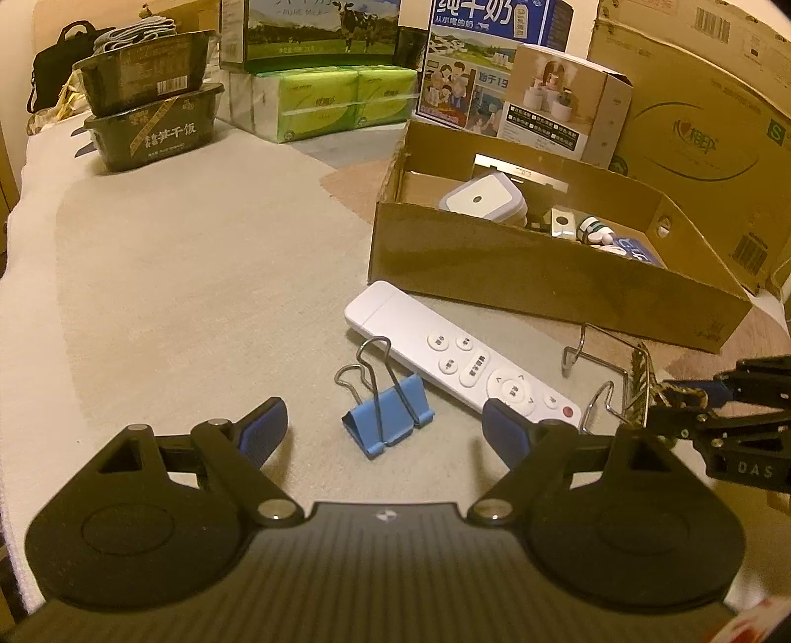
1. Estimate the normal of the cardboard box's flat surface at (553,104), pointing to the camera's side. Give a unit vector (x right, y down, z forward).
(-0.76, 0.39, -0.52)
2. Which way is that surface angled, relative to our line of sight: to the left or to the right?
left
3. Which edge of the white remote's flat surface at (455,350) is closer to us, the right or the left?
left
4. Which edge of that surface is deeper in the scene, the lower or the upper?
upper
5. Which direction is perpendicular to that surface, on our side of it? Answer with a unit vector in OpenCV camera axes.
(0.16, -0.61, -0.77)
